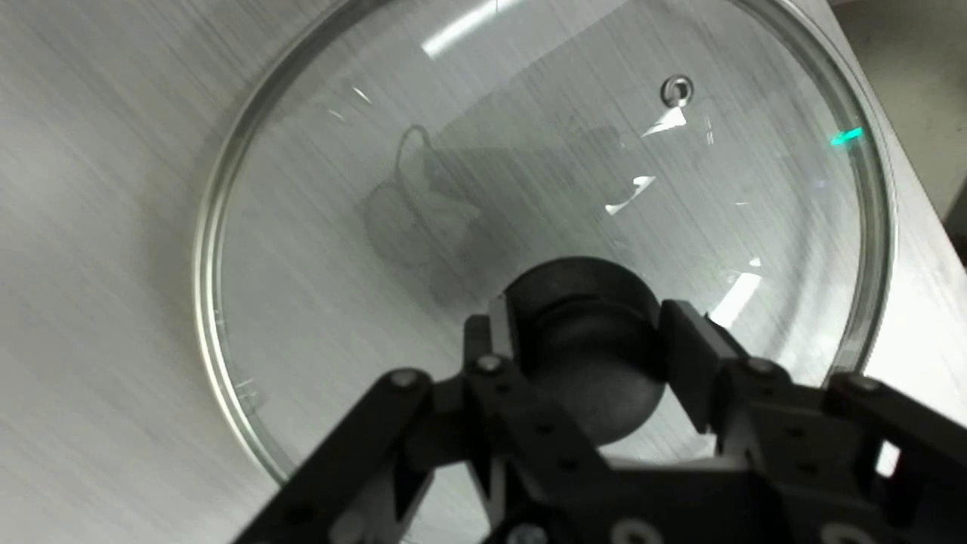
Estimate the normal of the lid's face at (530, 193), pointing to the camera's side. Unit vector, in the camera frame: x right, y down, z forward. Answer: (0.05, 0.29, -0.96)
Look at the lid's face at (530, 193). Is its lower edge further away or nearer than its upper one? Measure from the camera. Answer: further away
